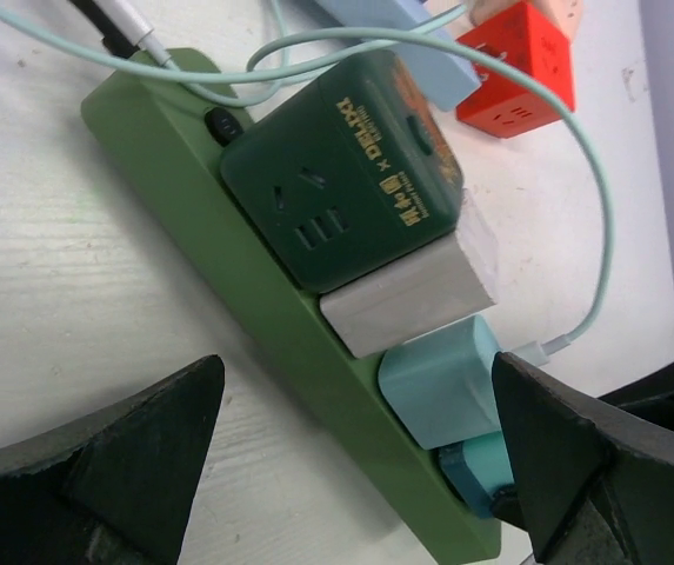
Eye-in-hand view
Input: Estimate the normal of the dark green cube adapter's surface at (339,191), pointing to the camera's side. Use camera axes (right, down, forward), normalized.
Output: [-0.28, 0.44, -0.85]
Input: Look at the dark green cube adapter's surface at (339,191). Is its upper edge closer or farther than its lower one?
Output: Closer
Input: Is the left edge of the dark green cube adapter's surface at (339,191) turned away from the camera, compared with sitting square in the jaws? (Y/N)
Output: Y
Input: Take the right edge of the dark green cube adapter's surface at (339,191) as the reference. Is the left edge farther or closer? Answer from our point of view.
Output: Farther
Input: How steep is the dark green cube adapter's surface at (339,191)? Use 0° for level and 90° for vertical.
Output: 63°
